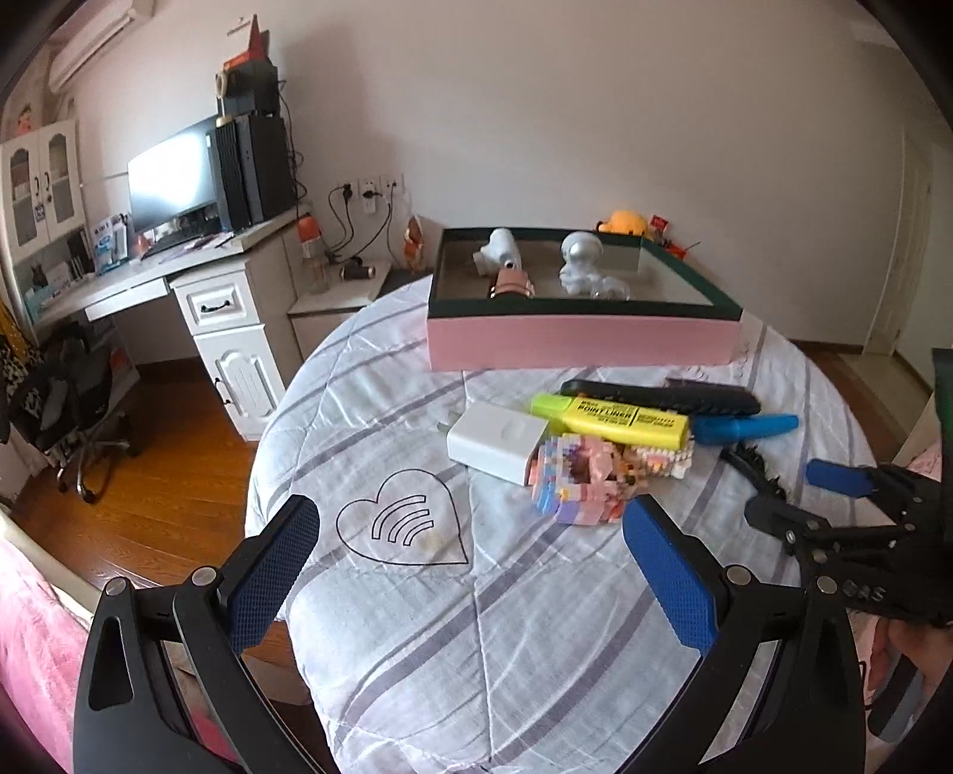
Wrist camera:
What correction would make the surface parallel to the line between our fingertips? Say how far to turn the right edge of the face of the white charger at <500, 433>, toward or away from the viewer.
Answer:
turn it away from the viewer by 4°
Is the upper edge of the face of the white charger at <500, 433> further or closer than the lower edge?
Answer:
further
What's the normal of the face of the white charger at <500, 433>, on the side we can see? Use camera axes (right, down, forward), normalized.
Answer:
x=-0.04, y=-0.79, z=-0.62
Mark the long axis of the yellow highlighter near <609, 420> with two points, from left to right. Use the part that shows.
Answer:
<531, 403> and <687, 436>
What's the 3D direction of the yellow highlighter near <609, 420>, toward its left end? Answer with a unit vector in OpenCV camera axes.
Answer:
x=-0.71, y=-0.14, z=0.69
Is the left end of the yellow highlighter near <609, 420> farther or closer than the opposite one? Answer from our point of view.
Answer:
farther
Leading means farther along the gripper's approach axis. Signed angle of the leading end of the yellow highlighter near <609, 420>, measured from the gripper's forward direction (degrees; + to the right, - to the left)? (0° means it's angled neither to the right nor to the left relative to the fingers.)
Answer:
-43
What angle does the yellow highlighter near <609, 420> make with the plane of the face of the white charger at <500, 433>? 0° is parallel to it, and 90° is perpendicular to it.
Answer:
17°
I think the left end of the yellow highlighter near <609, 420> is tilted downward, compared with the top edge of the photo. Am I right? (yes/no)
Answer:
no
